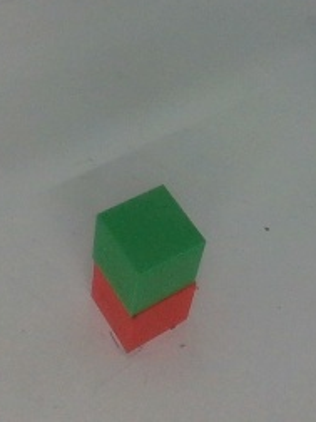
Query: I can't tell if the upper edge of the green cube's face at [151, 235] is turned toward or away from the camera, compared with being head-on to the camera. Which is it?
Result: away from the camera
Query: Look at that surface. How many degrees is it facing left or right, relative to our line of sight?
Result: 2° right
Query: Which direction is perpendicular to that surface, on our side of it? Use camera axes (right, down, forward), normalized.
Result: [0.04, -0.53, -0.85]
